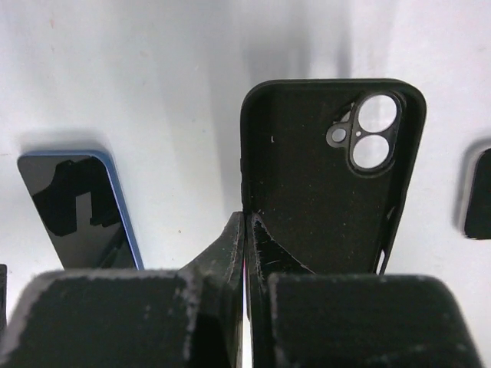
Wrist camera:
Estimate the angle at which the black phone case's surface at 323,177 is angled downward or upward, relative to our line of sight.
downward by 26 degrees
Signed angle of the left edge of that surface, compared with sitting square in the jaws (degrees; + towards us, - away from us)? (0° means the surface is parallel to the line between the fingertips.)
1
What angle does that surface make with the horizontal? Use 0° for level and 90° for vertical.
8 degrees
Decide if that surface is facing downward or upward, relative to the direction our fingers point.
upward
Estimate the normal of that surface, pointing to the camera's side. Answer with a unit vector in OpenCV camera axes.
(0.02, 0.44, -0.90)
